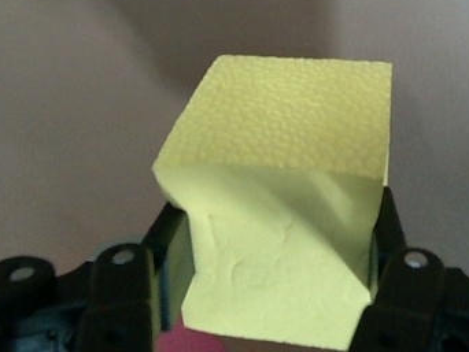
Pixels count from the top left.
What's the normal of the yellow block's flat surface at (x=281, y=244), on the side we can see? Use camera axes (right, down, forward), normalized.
x=-0.24, y=0.61, z=-0.75
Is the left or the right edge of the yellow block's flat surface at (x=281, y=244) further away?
Left
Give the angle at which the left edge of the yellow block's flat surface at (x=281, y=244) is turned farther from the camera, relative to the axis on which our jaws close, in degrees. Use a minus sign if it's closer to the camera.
7
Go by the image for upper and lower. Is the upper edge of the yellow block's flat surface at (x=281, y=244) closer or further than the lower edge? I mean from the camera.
Closer
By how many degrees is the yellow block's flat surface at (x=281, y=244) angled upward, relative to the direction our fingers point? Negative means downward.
-18
